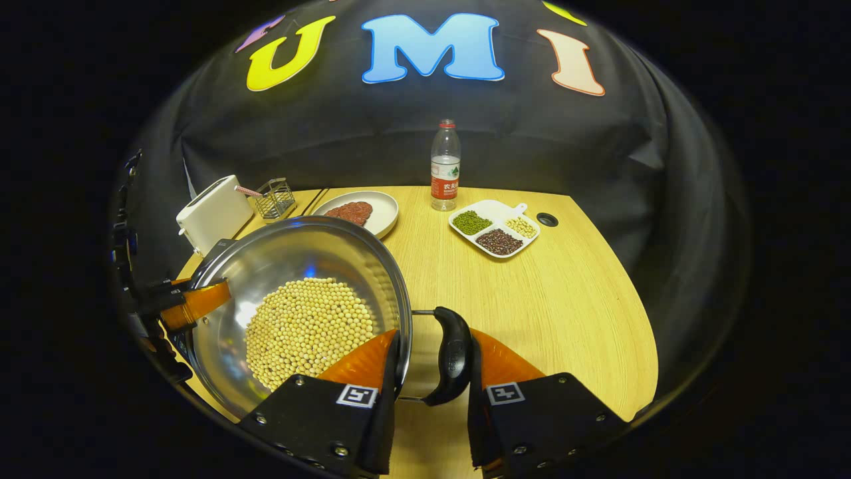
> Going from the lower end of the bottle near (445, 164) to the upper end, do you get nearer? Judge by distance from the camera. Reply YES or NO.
YES
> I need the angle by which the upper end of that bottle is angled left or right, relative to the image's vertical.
3 deg right.
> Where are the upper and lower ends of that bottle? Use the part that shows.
(447, 119) and (442, 210)
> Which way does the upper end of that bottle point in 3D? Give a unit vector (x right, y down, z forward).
x=0.02, y=-0.85, z=-0.53
